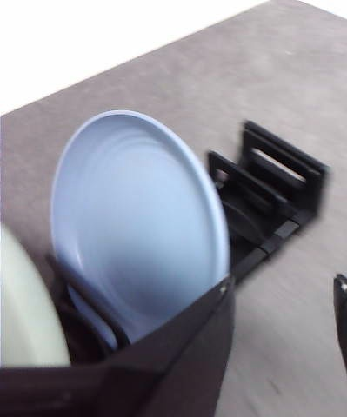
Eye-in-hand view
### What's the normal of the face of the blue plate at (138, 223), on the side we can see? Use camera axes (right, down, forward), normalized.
(-0.70, 0.05, -0.71)

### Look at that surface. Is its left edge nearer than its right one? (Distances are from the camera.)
no

